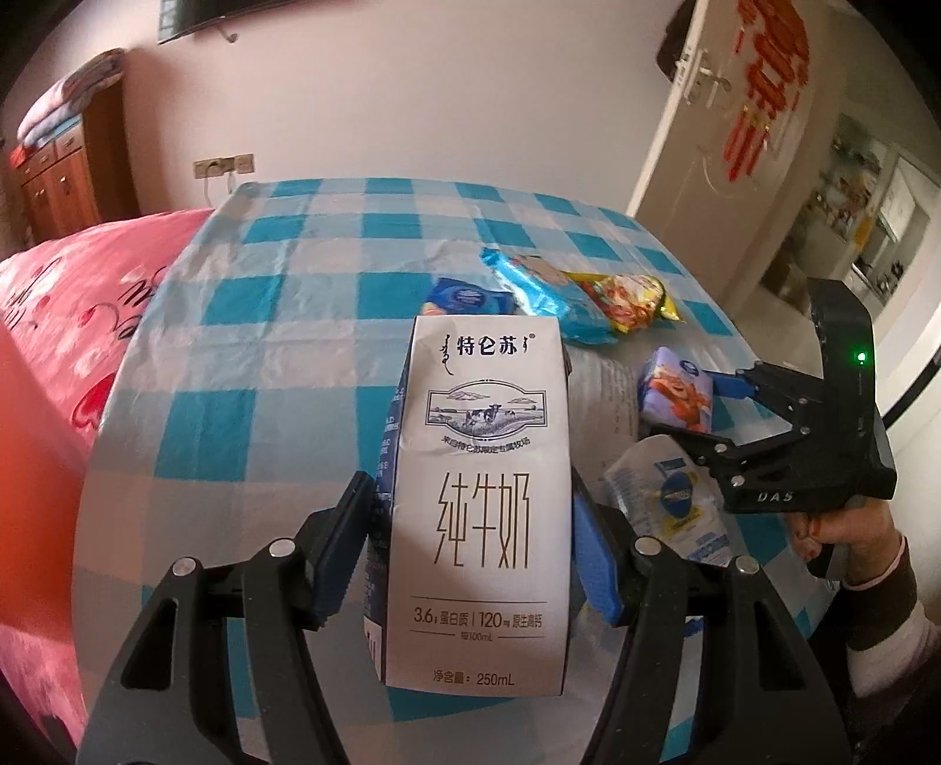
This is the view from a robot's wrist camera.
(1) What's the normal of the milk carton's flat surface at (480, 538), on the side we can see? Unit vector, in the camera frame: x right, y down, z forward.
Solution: (-0.03, -0.50, -0.86)
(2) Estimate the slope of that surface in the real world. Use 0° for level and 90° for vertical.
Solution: 17°
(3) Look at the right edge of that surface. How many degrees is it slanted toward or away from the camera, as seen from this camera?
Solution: 0°
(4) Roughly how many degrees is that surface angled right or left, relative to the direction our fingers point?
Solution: left by 5°
